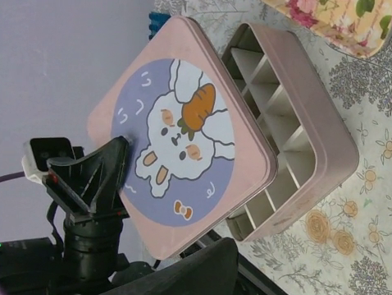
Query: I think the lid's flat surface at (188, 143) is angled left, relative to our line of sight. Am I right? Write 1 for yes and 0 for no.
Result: 1
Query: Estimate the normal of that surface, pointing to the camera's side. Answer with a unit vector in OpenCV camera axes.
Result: [-0.72, 0.01, -0.70]
